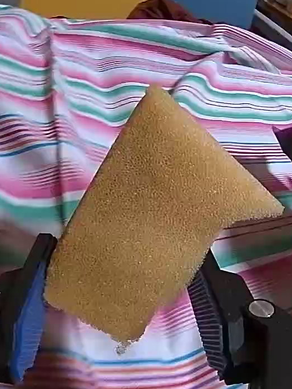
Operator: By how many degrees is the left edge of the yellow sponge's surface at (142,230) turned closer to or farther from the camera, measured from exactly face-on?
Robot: 5° closer
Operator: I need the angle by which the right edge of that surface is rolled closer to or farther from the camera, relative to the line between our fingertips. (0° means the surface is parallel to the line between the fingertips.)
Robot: 0°
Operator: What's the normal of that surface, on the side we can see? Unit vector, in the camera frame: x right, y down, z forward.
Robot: x=0.10, y=-0.09, z=-0.99
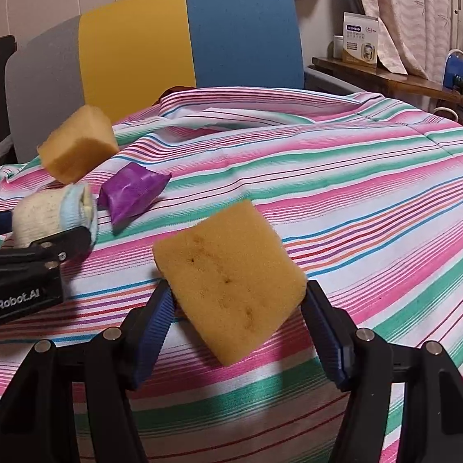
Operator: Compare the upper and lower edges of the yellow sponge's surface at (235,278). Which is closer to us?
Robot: Lower
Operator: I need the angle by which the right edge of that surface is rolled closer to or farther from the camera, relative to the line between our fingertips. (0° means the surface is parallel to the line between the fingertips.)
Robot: 4° closer
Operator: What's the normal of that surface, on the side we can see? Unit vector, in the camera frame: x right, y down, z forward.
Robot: x=-0.09, y=-0.44, z=-0.89
